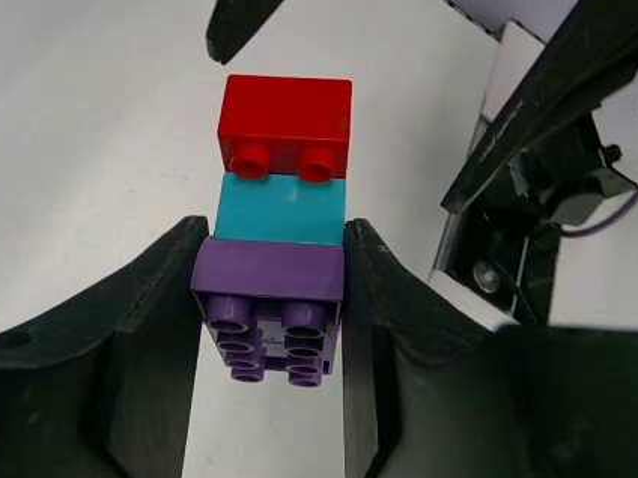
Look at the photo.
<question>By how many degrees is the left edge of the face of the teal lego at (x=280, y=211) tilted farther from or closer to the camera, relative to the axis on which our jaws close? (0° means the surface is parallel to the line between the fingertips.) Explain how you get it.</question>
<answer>Normal (right, down, forward): (0.02, -0.31, -0.95)
Line between the fingertips: (1.00, 0.00, 0.05)
Result: 2° farther.</answer>
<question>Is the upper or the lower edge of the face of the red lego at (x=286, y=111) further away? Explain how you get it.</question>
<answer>Normal (right, down, forward): (0.02, -0.39, -0.92)
Result: Upper.</answer>
